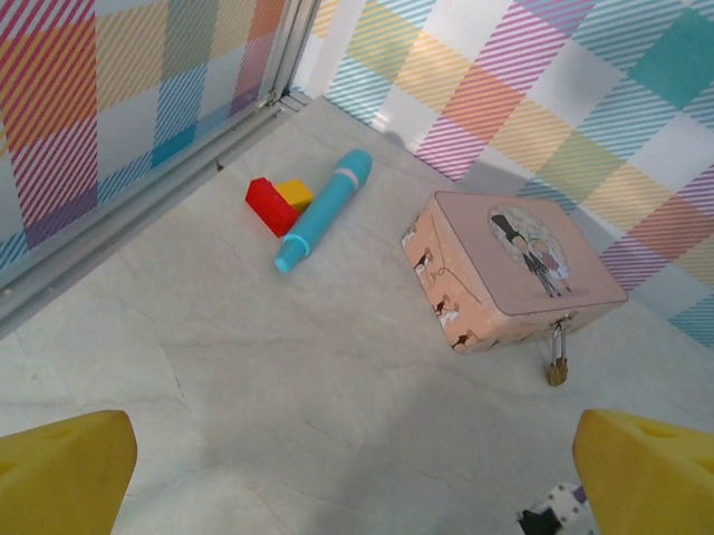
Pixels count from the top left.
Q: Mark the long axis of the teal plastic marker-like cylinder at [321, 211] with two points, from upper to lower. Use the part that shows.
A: [366, 152] and [278, 269]
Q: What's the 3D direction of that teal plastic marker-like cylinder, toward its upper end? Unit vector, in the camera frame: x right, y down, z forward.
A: [0.38, -0.65, 0.66]
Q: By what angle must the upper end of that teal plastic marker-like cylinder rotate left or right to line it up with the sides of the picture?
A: turn it 37 degrees left
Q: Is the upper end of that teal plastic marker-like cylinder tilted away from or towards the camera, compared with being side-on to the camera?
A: away
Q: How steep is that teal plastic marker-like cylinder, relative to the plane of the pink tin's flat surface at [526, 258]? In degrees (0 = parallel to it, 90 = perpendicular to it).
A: 4 degrees
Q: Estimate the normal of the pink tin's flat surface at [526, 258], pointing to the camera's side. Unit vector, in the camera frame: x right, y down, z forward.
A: [0.40, -0.59, -0.70]
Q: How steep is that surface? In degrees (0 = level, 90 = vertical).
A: 0 degrees
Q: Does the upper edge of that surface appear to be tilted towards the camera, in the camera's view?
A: no
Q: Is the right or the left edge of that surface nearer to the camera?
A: left
